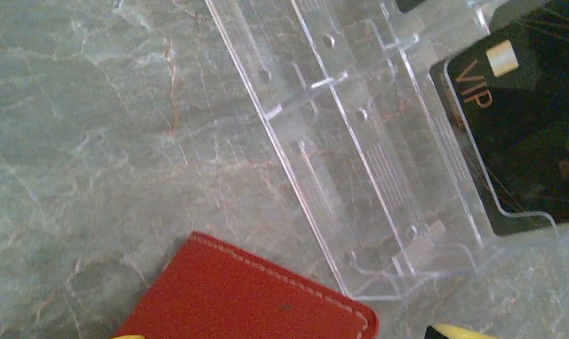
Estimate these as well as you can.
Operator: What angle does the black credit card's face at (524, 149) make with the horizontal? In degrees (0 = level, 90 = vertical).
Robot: 74°
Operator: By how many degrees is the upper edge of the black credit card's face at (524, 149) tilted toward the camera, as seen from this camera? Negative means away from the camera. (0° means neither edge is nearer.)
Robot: 12
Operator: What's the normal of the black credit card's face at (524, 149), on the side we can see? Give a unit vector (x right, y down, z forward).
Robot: (-0.61, 0.25, -0.75)
